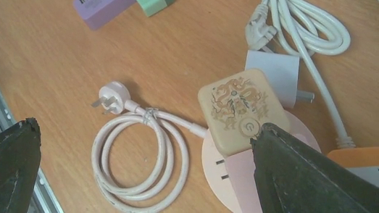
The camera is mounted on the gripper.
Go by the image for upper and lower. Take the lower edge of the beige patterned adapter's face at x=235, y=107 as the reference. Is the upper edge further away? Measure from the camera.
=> yes
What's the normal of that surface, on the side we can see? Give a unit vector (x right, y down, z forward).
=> x=-0.19, y=-0.25, z=-0.95
